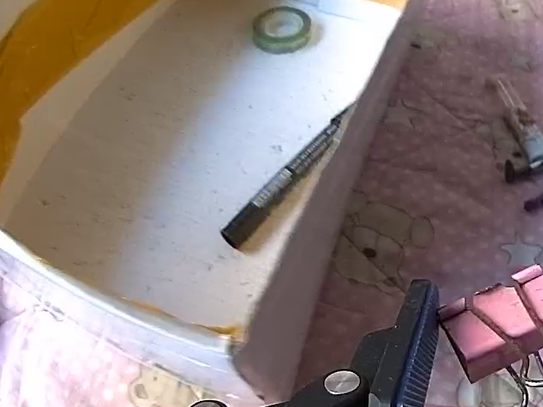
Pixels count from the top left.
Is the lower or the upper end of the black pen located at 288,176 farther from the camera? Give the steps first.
Ends: lower 227,243; upper 353,111
Axis, upper to lower (right, down, forward): [-0.66, 0.69, -0.31]
Result: the upper end
